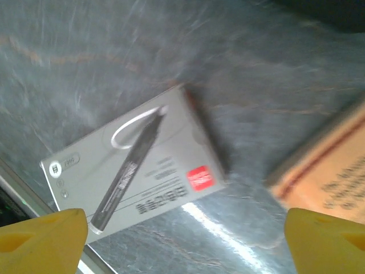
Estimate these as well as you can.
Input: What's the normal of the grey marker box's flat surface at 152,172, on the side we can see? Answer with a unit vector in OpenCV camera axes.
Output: [-0.29, -0.01, -0.96]
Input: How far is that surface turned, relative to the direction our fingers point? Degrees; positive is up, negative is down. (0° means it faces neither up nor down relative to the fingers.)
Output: 27
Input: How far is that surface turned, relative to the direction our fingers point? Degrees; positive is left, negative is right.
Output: 18
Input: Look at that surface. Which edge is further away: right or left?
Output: left
